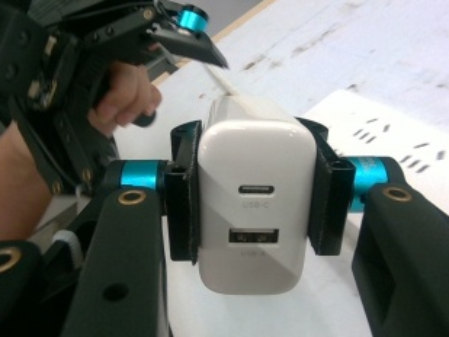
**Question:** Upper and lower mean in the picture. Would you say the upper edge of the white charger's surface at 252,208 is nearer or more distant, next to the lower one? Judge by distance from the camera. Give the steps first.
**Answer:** Normal (right, down, forward): [-0.01, 0.30, -0.95]
Result: Nearer

